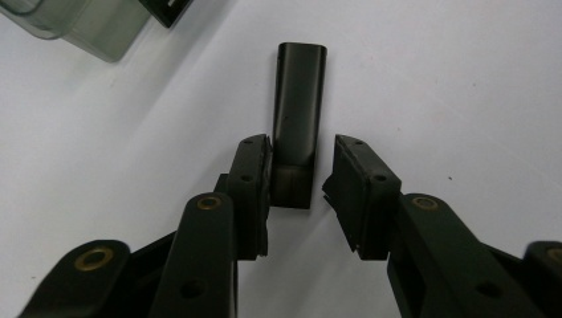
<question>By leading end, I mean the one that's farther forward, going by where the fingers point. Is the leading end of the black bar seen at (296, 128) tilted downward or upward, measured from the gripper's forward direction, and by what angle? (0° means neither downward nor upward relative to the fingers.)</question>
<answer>Up by 75 deg</answer>
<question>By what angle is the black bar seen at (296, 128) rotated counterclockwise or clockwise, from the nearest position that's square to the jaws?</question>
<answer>CW by 4 deg</answer>
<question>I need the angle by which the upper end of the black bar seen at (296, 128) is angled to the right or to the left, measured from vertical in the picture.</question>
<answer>Right by 4 deg</answer>
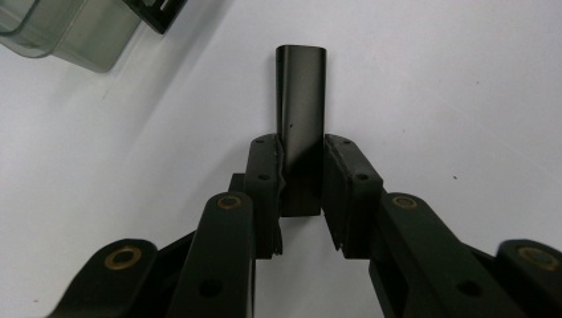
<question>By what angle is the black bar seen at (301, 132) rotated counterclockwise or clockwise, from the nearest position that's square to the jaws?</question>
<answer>CCW by 4 deg</answer>
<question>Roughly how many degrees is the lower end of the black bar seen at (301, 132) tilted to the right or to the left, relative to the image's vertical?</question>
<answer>Right by 3 deg</answer>
